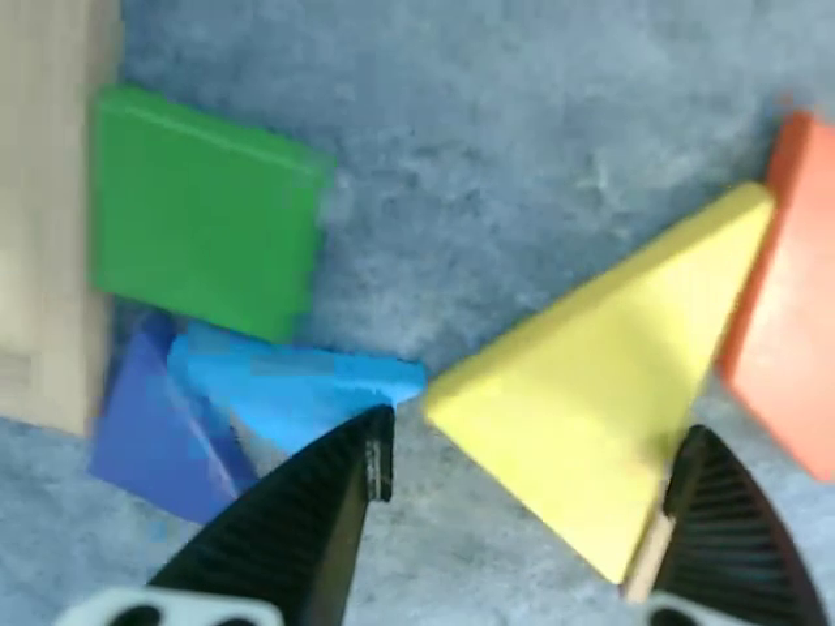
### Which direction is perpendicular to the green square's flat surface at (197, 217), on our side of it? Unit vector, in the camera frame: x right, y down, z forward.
(-0.13, 0.51, -0.85)

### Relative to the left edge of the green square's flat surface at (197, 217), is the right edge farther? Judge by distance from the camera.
no

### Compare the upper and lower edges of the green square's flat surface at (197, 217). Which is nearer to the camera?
the upper edge

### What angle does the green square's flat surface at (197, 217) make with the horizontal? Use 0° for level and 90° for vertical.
2°

